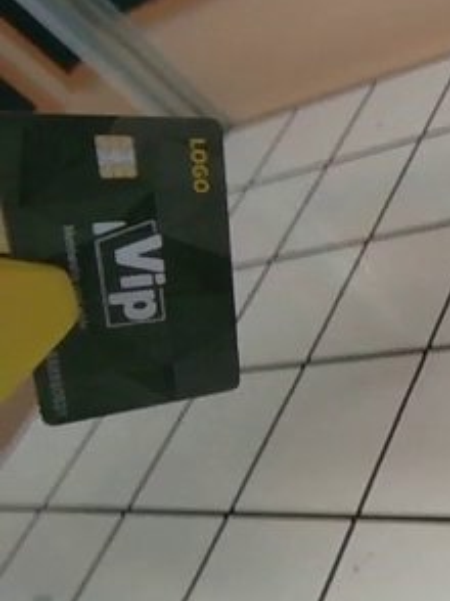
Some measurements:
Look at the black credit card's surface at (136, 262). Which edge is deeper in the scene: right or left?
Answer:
right
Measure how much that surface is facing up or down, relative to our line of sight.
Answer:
10 degrees down
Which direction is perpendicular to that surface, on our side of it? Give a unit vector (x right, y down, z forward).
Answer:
[0.26, 0.21, -0.94]
